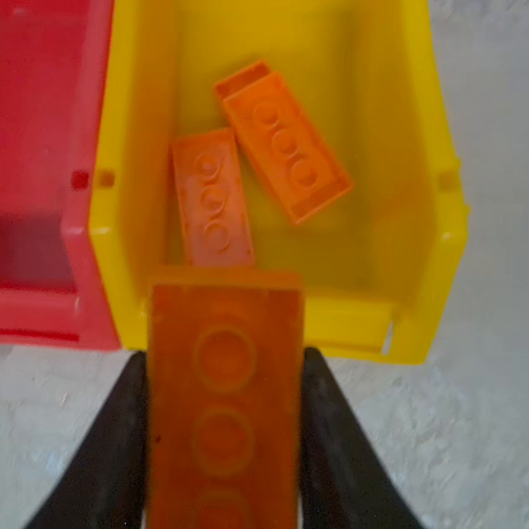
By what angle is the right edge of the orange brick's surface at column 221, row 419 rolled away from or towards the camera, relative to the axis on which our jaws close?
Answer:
towards the camera by 1°
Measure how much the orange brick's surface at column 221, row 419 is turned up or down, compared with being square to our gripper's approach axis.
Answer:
up by 31°
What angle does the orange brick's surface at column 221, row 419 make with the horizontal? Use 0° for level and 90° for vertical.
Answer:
15°
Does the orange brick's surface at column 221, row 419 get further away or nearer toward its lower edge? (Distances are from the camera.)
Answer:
further away
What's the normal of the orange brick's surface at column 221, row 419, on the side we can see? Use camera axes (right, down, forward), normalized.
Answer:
x=0.09, y=0.18, z=-0.98
